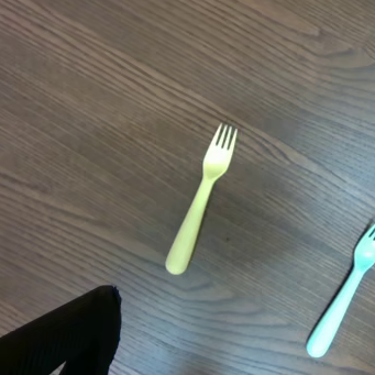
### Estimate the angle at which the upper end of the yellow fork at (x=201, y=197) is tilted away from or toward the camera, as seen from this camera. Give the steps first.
Ends: upper (x=230, y=126); lower (x=171, y=273)
Axis, lower to upper (right, down, forward): [0.35, -0.93, -0.10]
Result: 7° toward the camera

